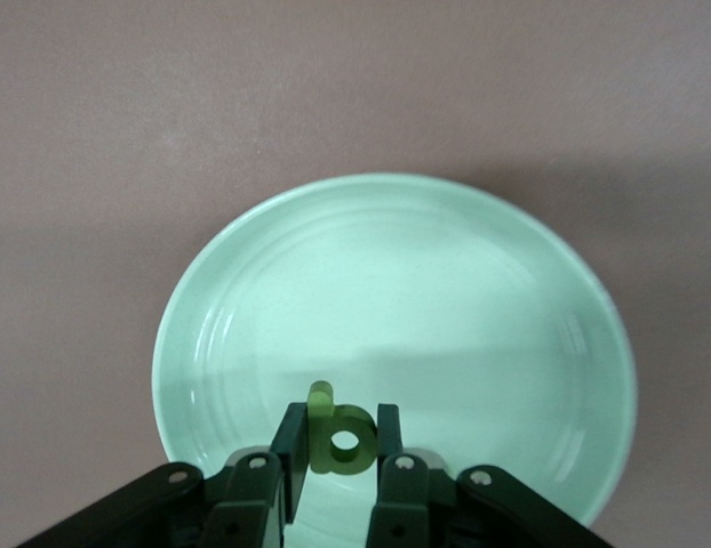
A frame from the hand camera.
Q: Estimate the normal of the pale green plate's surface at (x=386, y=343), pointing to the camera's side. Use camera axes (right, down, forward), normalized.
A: (-0.11, 0.24, -0.96)
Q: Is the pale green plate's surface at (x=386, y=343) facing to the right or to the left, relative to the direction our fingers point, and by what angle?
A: to the left by 5 degrees
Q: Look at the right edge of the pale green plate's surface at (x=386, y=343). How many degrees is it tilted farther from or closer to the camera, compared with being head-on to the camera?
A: closer to the camera by 3 degrees
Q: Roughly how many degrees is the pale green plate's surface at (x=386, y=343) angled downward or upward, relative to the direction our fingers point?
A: downward by 10 degrees
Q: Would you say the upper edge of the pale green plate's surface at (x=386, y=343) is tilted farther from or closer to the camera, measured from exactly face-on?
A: closer to the camera
